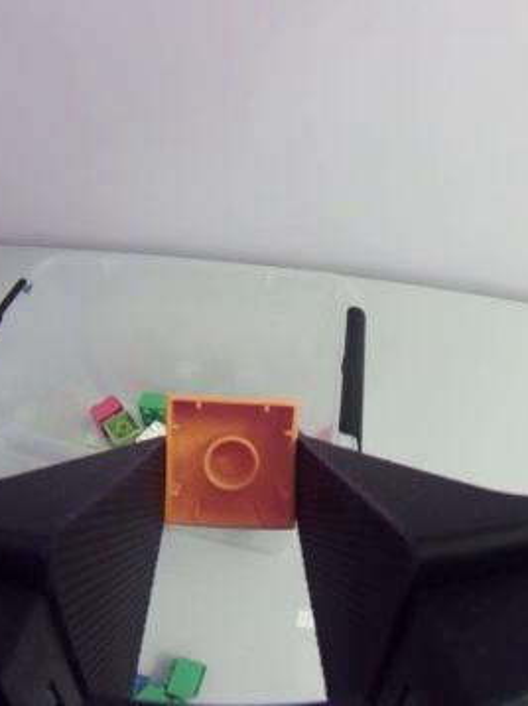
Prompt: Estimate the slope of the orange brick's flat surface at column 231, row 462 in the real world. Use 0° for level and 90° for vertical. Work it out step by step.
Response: Normal (right, down, forward): (0.07, -0.11, -0.99)
Up: (-0.02, -0.68, -0.73)
Result: 37 deg

